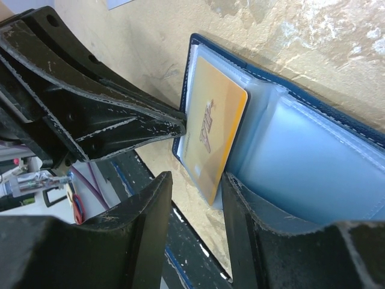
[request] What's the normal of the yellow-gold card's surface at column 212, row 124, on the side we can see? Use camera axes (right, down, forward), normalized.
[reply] [-0.88, 0.15, -0.46]
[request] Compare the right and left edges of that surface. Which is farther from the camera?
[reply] Left
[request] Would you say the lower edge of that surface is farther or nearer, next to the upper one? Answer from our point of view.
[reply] Farther
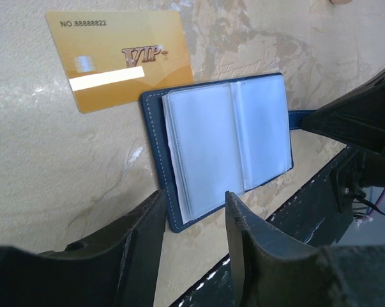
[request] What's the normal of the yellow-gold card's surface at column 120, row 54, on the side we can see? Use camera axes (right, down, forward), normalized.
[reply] [0.59, 0.07, -0.80]
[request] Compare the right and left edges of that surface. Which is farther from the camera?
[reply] Right
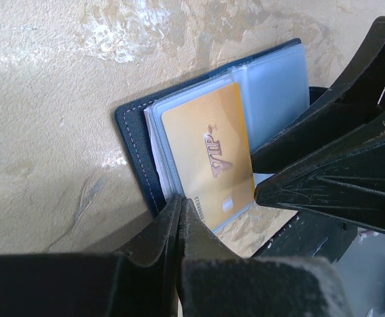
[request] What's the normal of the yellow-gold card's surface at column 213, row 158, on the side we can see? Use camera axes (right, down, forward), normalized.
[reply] [0.57, 0.22, -0.79]
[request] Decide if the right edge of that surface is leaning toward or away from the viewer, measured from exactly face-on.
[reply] Away
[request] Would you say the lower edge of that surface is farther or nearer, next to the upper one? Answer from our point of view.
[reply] Farther
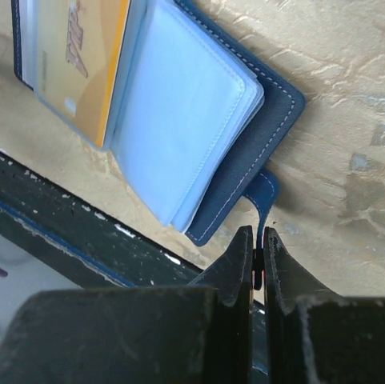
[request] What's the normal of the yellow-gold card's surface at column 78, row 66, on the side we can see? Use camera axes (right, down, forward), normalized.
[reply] [-0.66, 0.38, -0.65]
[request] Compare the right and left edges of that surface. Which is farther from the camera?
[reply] Left
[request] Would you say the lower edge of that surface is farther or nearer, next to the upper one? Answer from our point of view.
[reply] Farther
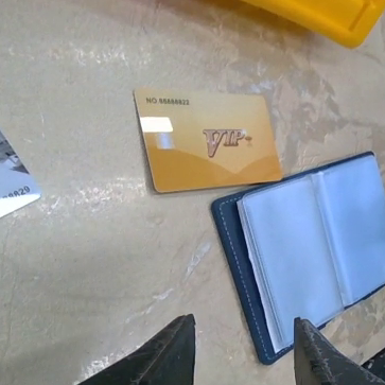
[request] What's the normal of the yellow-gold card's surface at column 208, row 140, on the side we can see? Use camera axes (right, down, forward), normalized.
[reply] [0.50, -0.22, -0.84]
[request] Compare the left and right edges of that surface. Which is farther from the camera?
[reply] Right
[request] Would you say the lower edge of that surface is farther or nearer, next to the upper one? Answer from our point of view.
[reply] Nearer
